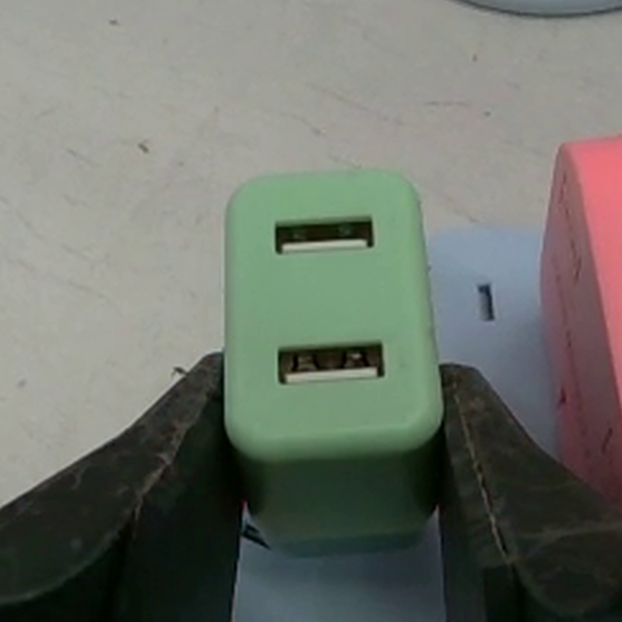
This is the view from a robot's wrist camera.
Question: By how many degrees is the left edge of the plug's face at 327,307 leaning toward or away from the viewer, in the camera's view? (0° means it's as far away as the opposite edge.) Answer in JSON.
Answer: {"direction": "away", "degrees": 3}

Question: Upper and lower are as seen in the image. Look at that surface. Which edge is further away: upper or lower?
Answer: Upper

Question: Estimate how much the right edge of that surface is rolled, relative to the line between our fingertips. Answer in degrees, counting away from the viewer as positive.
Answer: 0

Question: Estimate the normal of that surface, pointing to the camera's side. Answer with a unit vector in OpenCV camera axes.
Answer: (-0.07, -0.46, -0.89)

